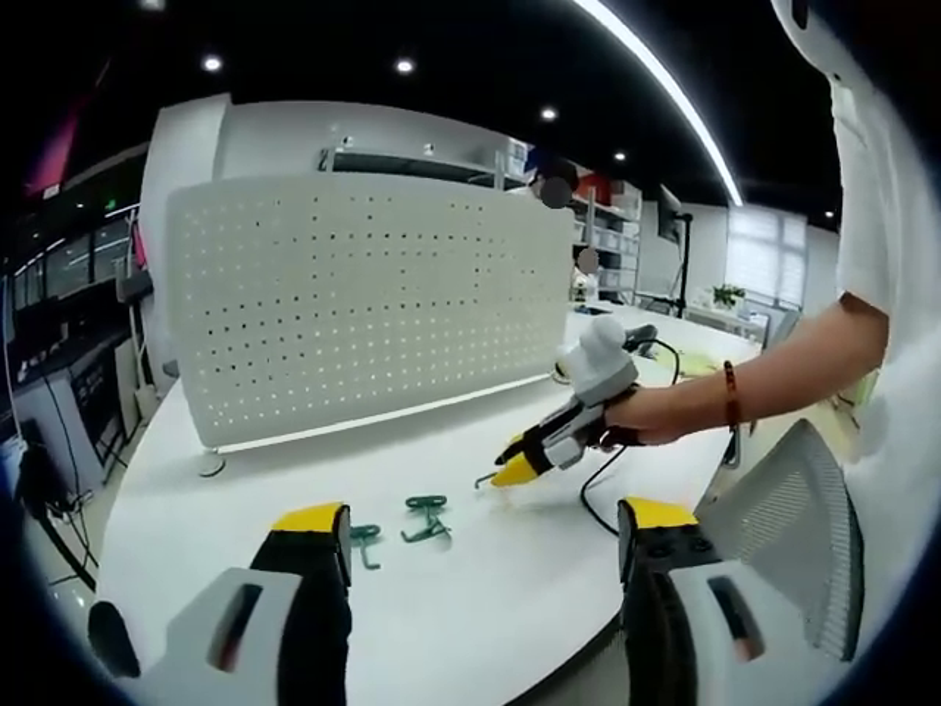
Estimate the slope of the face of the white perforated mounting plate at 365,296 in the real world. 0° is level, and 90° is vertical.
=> 90 deg
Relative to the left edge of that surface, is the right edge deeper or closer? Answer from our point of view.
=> deeper
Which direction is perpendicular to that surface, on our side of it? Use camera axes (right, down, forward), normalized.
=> (0.55, 0.28, -0.79)
